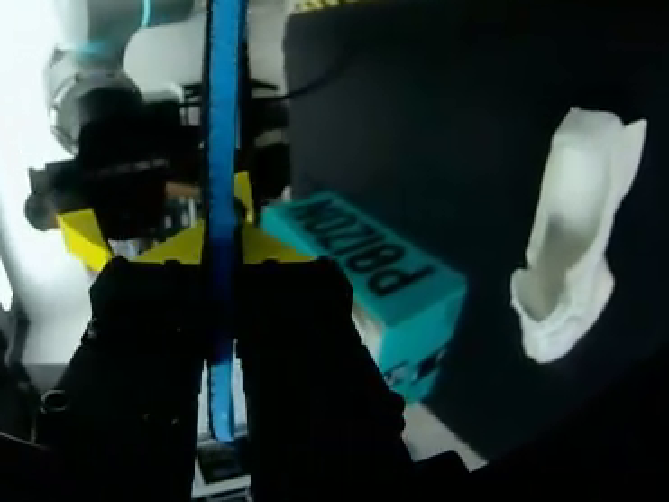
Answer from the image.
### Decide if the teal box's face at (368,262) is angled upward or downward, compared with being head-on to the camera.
up

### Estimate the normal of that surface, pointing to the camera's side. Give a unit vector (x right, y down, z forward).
x=0.02, y=-0.83, z=-0.56

